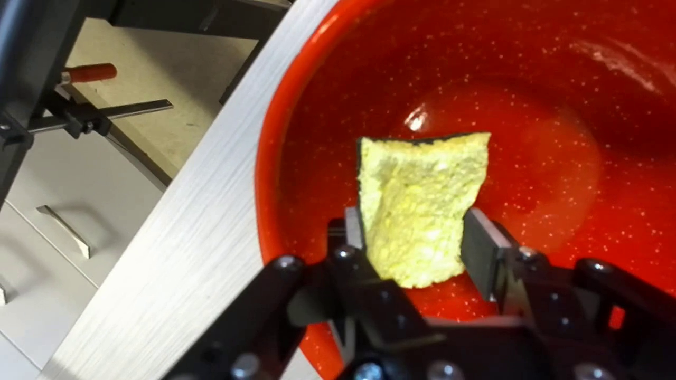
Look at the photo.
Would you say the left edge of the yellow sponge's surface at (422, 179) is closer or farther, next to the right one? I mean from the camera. Closer.
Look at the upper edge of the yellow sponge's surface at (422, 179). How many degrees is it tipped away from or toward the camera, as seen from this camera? 20 degrees toward the camera.
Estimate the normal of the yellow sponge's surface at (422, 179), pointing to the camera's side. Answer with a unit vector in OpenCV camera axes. (0.15, 0.35, -0.92)
